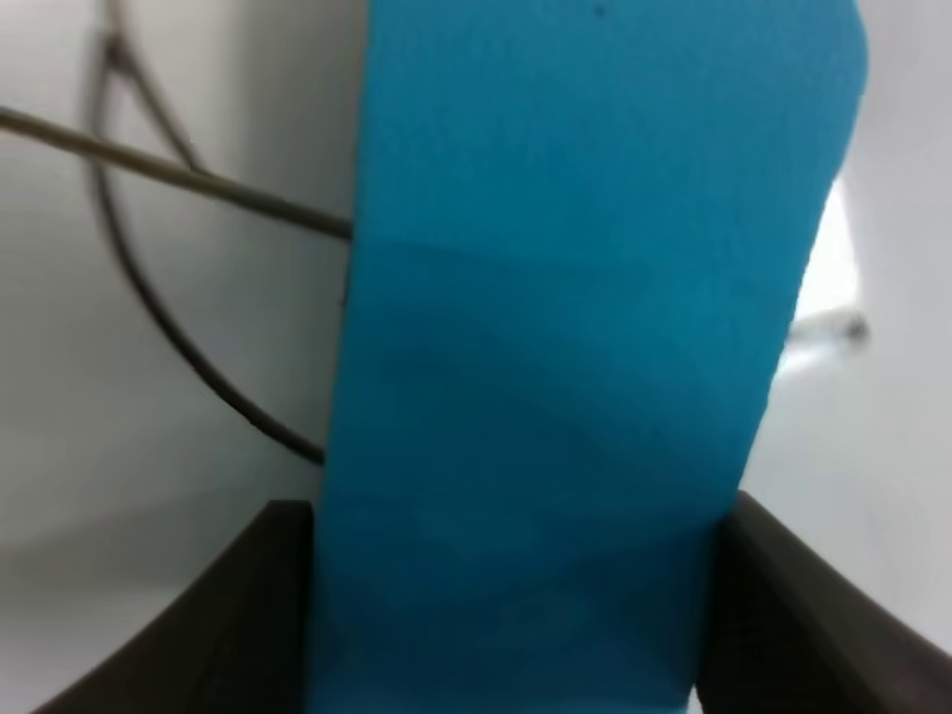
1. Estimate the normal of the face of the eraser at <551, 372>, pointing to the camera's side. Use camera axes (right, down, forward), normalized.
[0.08, 0.30, -0.95]
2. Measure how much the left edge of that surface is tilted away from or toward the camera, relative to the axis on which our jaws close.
4° toward the camera
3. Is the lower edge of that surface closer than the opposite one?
no
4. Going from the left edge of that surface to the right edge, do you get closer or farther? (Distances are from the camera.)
farther
